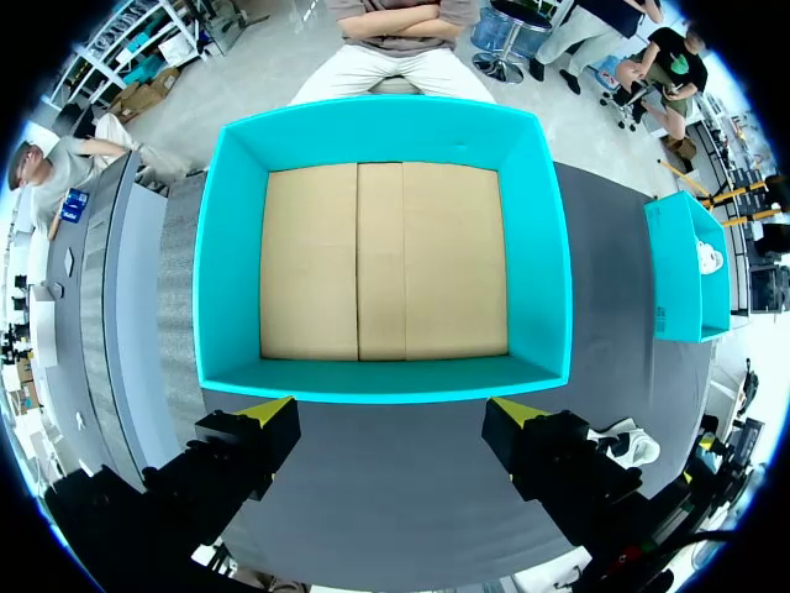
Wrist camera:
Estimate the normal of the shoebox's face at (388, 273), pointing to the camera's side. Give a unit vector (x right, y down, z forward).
[0.02, -0.03, -1.00]
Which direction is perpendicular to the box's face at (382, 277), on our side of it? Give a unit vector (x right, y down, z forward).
[0.02, -0.03, -1.00]
